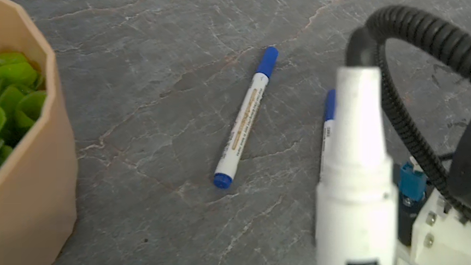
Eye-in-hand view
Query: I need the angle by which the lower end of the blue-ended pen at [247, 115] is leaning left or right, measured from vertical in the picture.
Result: Left by 21 degrees.
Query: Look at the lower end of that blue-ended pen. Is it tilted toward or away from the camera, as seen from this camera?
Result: Toward.
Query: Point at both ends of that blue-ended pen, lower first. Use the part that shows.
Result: [219, 188] and [273, 46]
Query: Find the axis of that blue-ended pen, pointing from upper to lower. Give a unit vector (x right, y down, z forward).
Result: x=-0.32, y=0.80, z=-0.52
